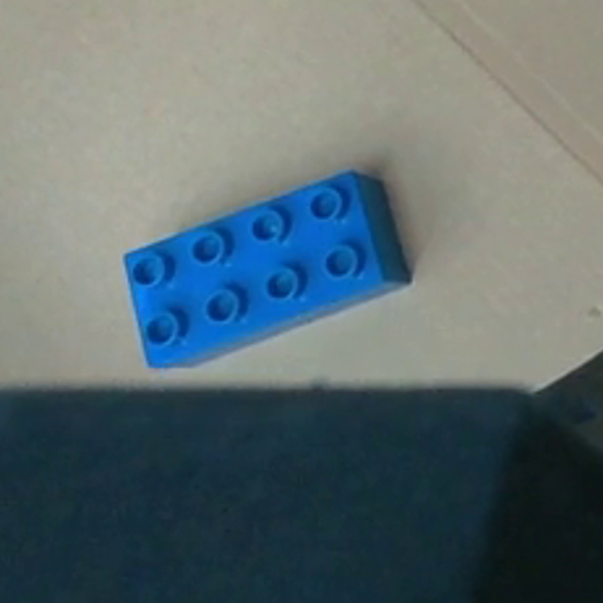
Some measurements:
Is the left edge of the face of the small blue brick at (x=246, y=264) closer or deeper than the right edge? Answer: Deeper.
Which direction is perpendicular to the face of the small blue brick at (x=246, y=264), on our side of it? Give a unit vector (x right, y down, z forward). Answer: [-0.41, -0.08, -0.91]
